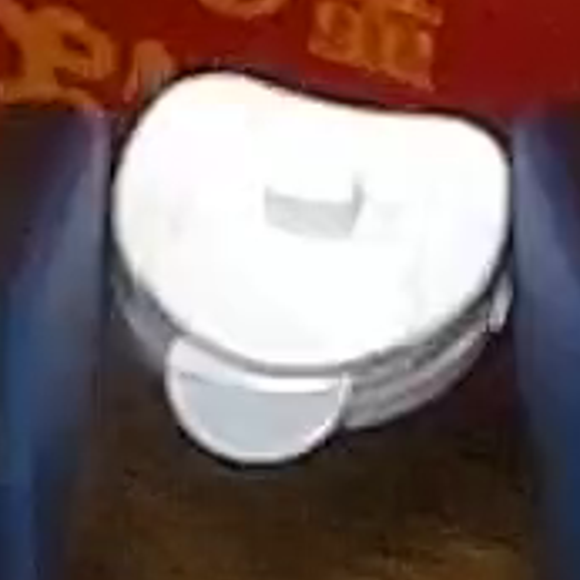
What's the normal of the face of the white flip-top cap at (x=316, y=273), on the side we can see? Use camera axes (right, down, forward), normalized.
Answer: [0.06, -0.54, -0.84]
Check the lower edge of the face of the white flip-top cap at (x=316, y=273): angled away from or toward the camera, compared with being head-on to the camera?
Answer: toward the camera
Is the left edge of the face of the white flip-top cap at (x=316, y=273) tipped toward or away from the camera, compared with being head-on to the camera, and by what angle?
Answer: 4 degrees toward the camera
